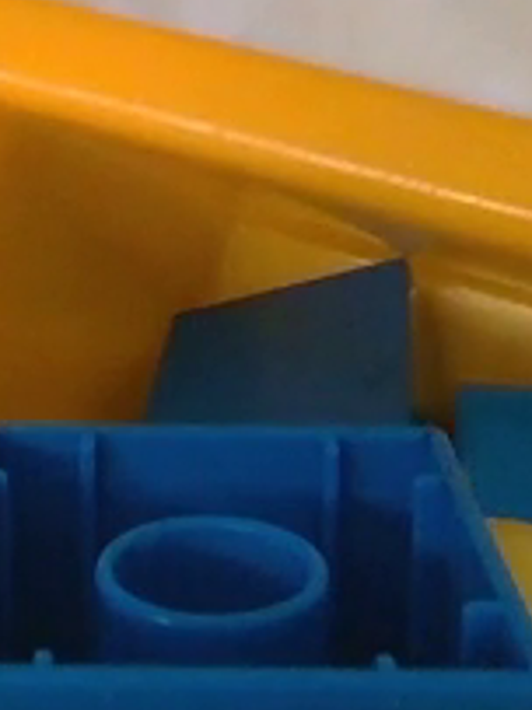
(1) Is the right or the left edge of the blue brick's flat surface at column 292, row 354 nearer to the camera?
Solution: right
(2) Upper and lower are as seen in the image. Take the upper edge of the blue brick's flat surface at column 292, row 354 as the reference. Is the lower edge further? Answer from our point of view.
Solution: no
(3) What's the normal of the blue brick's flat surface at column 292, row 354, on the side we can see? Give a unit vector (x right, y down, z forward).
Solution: [-0.32, -0.68, -0.65]
